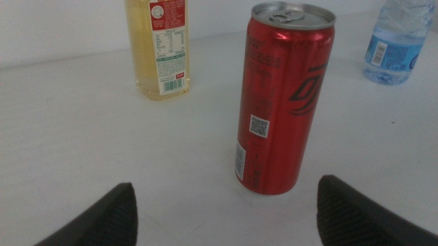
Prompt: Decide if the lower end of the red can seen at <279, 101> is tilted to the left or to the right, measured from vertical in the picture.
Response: to the left

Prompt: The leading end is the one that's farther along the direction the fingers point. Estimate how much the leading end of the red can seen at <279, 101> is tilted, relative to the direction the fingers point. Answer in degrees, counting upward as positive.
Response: -71

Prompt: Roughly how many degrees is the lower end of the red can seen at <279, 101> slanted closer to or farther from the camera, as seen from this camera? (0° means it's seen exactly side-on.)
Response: 39° farther from the camera

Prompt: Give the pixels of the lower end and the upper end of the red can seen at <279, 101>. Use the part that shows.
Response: <264, 194> and <295, 3>

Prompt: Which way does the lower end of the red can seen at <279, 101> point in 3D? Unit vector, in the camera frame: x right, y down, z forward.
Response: [-0.01, 0.77, 0.64]

